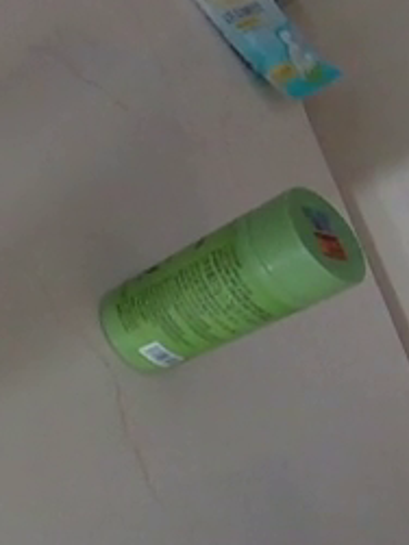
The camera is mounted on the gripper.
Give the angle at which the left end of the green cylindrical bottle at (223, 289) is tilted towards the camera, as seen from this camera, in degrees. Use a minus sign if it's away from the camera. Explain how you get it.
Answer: Ends: left (113, 348); right (347, 222)
Axis, right to left (right, down, forward): [-0.74, 0.47, 0.47]
Result: -28
